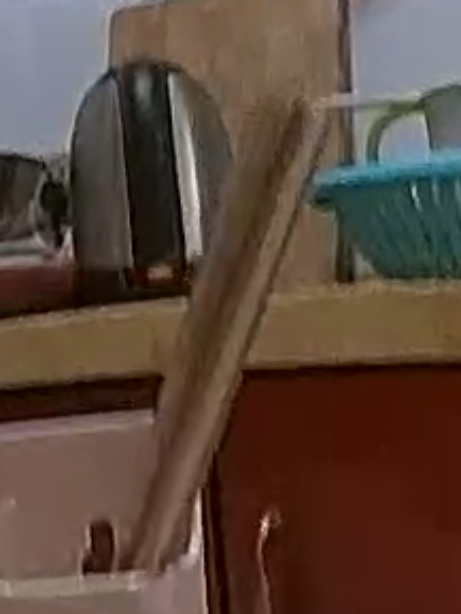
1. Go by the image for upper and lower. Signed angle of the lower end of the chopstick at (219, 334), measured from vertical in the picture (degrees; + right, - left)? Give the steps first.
Ends: lower (143, 576); upper (297, 95)
Result: -18
